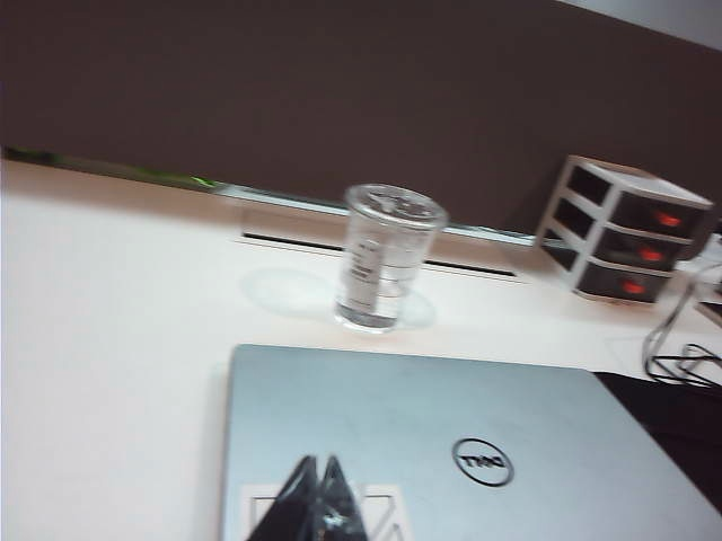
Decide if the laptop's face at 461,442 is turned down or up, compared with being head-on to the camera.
Up
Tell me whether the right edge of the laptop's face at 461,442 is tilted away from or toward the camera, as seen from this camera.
Away from the camera
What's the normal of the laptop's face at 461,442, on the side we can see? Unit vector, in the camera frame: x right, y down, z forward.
(0.24, -0.88, -0.42)
